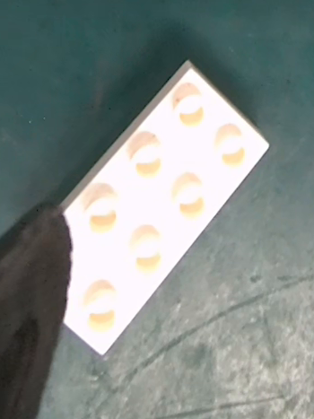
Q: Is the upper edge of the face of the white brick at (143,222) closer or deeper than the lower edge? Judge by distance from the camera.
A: closer
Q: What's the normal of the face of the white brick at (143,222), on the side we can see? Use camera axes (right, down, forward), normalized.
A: (0.04, 0.28, -0.96)
